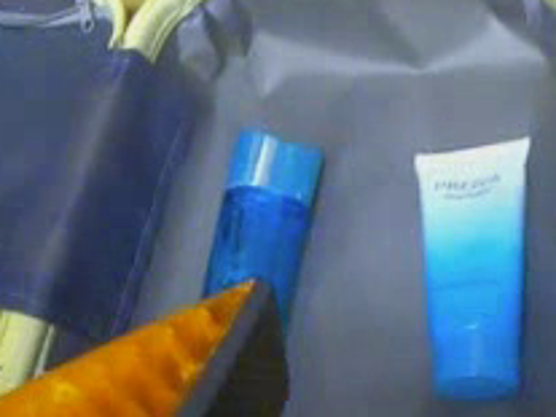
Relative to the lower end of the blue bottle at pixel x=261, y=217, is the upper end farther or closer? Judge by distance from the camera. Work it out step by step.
Ends: upper x=284, y=132; lower x=240, y=301
Axis, lower to upper (right, down, forward): x=0.21, y=-0.91, z=0.37
Result: farther

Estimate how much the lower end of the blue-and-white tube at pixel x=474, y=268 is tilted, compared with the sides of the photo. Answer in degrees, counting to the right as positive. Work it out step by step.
Ends: lower x=473, y=399; upper x=474, y=135
Result: 0

